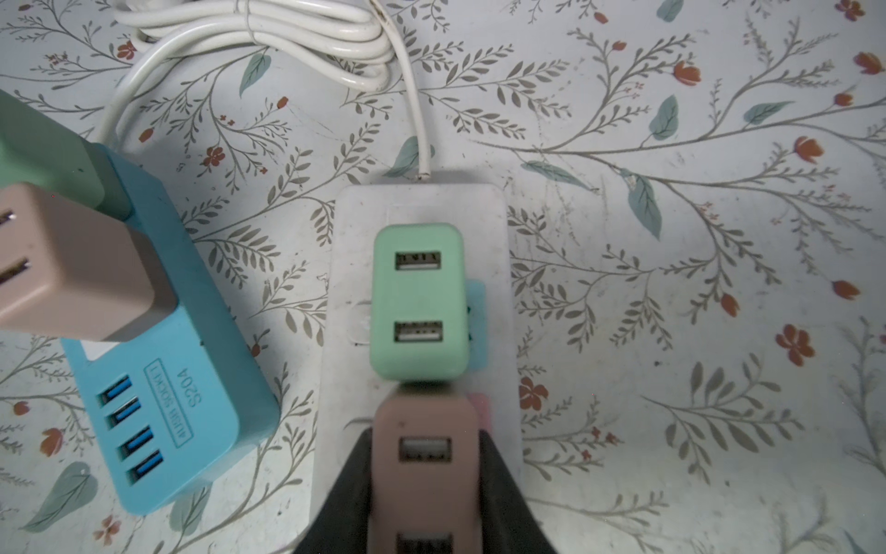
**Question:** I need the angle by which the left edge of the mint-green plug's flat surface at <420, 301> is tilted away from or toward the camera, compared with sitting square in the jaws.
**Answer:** 1° away

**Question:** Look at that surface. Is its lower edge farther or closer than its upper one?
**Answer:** Closer

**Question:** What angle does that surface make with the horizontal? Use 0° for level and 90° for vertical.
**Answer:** 1°

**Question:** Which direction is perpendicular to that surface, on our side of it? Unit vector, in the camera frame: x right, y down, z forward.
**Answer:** (0.04, -0.25, -0.97)

